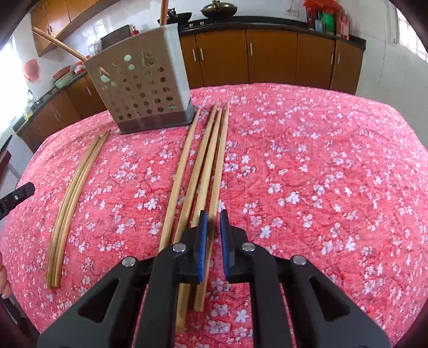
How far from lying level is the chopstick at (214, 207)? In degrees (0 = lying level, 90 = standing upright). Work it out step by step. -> Ends: lower (199, 311); upper (227, 101)
Axis, upper to lower (right, down, forward): (-0.12, 0.79, -0.61)
Up: (-0.12, -0.62, -0.78)
Result: 0 deg.
